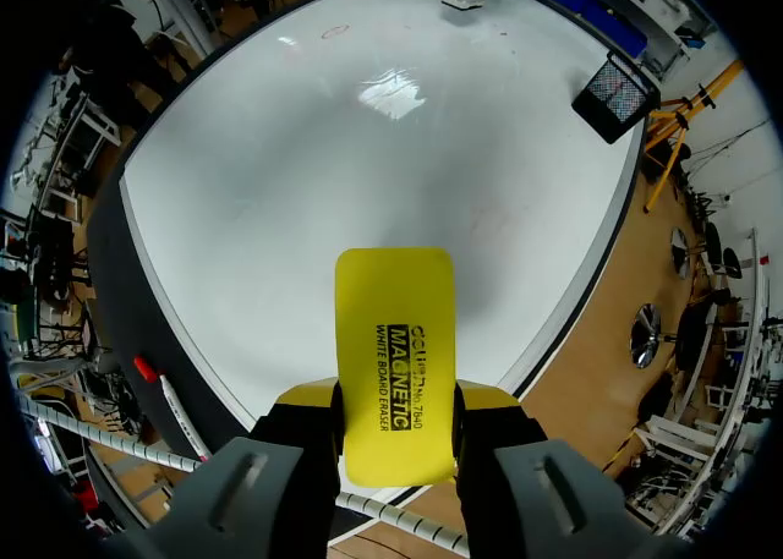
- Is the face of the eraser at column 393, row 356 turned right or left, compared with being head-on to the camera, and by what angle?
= Right by 1 deg
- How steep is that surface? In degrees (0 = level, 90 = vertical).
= 6 deg
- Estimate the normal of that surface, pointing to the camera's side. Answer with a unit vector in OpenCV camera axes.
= [0.01, -0.19, -0.98]
